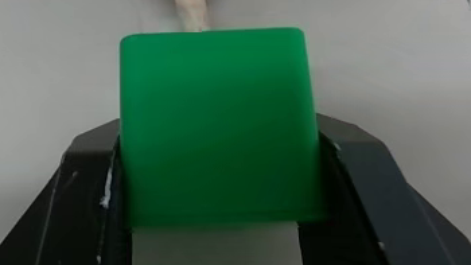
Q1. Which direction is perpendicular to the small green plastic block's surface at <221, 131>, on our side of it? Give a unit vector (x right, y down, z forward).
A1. [0.07, -0.20, -0.98]

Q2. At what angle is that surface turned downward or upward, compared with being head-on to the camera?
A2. 12° upward

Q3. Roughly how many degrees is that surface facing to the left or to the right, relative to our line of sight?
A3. 3° to the right

